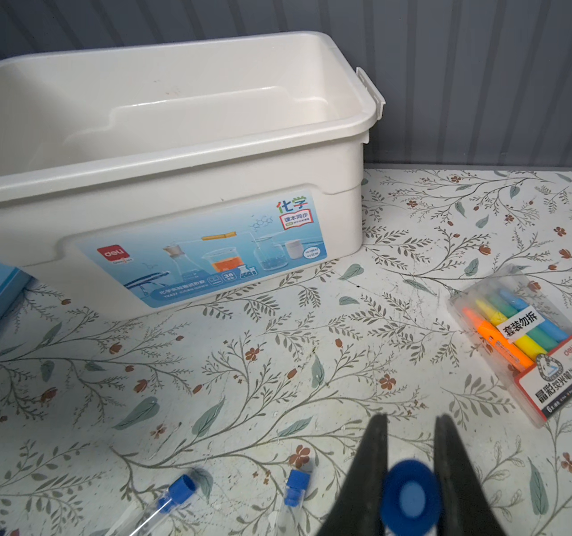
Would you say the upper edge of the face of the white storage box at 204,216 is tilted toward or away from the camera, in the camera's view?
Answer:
toward
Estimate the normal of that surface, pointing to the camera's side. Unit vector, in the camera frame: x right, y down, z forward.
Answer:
[0.16, 0.79, -0.59]
